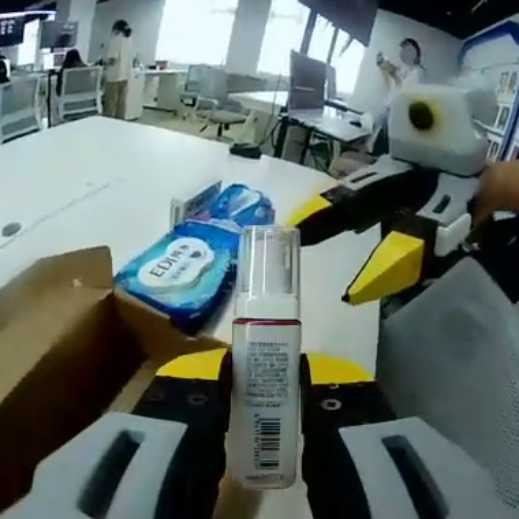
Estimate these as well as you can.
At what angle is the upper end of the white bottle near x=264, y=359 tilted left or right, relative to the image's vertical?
right by 2 deg
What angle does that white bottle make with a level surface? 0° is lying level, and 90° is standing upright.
37 deg
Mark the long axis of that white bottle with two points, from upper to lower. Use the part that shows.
x=268, y=225 and x=261, y=488
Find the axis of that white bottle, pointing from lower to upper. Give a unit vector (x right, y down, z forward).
(0.03, -0.97, 0.24)
